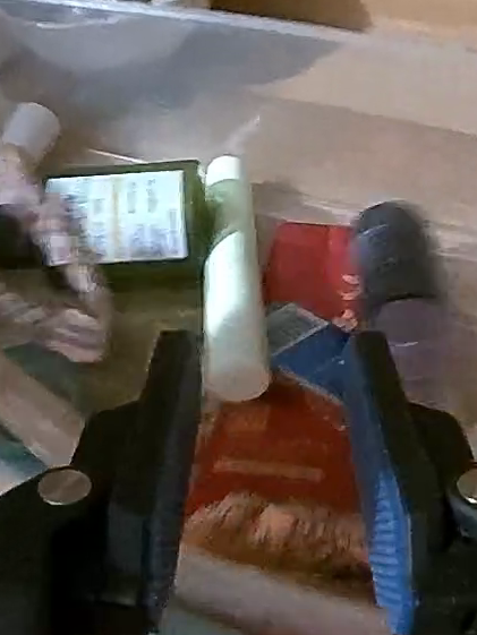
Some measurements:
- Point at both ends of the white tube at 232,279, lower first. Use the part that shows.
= 237,401 and 228,156
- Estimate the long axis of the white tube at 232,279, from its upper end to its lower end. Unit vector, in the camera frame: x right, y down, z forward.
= (0.03, 0.75, -0.66)
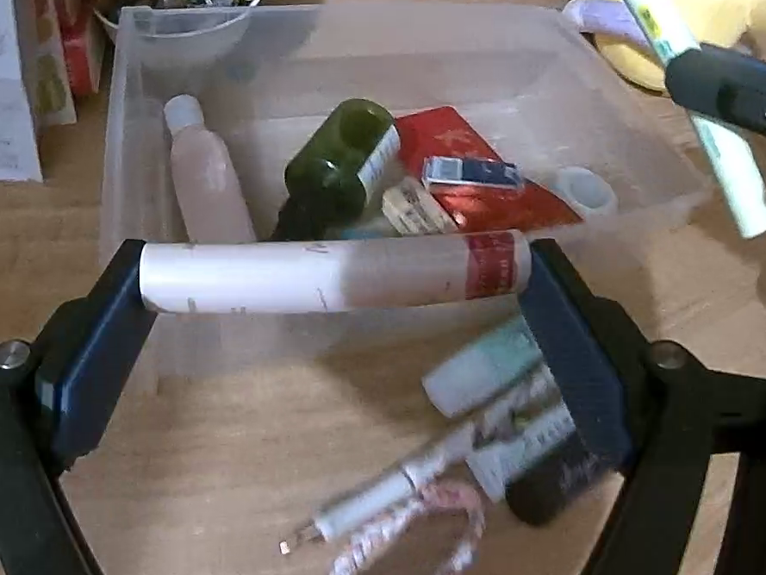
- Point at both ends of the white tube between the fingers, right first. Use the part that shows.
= 531,260 and 138,280
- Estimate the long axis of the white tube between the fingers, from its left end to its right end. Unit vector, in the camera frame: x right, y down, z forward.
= (0.99, -0.07, 0.15)
